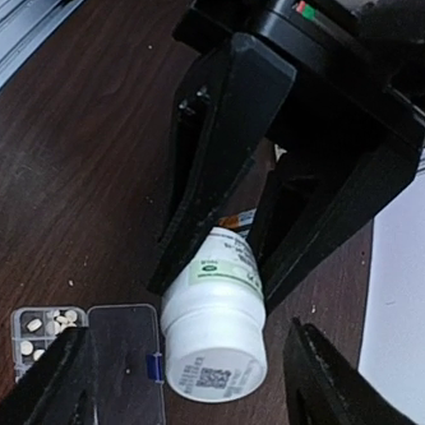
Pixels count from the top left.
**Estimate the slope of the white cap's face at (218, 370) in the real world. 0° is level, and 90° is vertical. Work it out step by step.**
Normal (right, down, forward): (-0.02, 0.50, -0.87)
Up: (0.71, -0.20, -0.67)
Result: 62 degrees

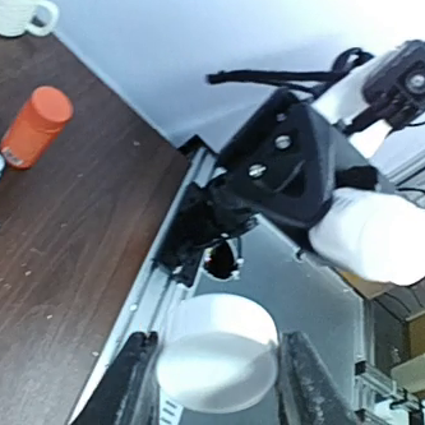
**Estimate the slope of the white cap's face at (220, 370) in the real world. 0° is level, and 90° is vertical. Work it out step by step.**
Normal (right, down, forward): (0.01, 0.23, -0.97)
Up: (0.66, -0.46, -0.59)
Result: 62 degrees

